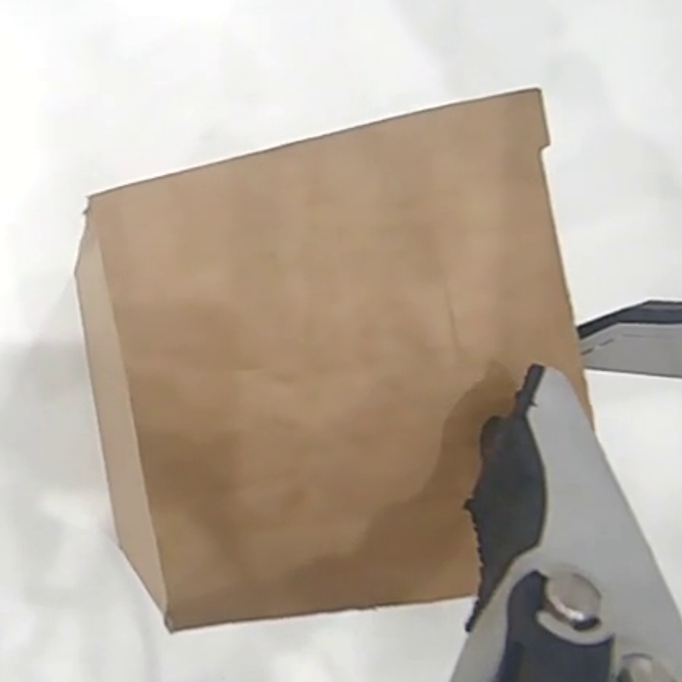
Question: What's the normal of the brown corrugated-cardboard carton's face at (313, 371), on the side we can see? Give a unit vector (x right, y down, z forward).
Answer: [0.12, -0.02, -0.99]

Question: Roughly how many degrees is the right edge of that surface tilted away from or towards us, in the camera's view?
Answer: away by 5 degrees

